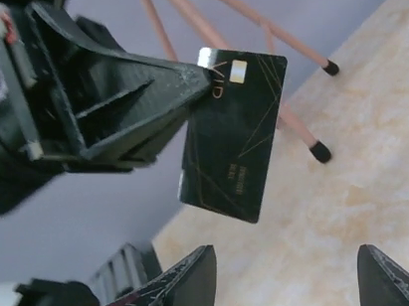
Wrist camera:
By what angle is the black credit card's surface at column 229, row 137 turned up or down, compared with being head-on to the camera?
Up by 4 degrees.
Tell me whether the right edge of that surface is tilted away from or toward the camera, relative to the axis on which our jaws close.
Toward the camera.
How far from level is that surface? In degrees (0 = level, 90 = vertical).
49 degrees.
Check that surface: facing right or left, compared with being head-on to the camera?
Left.
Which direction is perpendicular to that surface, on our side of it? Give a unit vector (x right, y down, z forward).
(-0.53, -0.03, -0.85)
